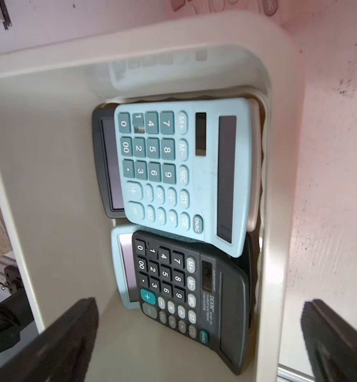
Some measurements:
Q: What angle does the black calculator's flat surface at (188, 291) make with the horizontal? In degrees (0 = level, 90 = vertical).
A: 8°.
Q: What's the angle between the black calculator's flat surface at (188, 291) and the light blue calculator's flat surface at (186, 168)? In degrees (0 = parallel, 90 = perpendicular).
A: 2°.
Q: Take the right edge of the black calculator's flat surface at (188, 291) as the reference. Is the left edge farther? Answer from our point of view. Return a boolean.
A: True
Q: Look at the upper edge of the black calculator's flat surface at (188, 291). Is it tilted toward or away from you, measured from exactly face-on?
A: Toward me.
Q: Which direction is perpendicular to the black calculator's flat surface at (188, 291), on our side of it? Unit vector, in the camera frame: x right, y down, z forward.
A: (-0.54, 0.26, -0.80)
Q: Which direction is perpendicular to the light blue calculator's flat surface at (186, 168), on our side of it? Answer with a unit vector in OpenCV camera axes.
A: (-0.52, 0.29, -0.80)
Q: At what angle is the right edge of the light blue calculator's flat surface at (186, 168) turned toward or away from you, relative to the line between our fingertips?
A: Toward me by 24°.
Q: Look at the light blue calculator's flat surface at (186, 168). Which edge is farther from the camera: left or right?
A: The left edge.
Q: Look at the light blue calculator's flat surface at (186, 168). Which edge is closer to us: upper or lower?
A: The upper edge.
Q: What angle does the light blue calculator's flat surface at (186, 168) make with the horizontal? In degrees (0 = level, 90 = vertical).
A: 7°.
